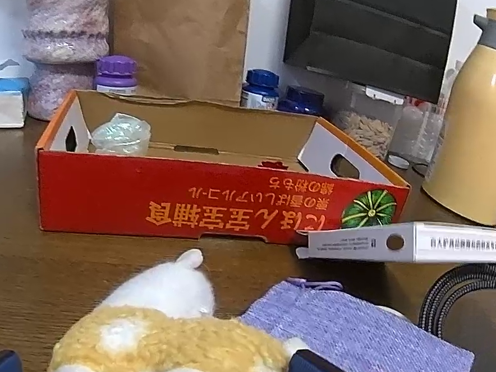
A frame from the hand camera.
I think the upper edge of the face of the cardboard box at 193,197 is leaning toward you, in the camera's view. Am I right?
Yes.

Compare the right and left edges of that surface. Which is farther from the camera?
Right.

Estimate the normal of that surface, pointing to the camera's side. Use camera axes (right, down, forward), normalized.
x=0.25, y=0.47, z=-0.85

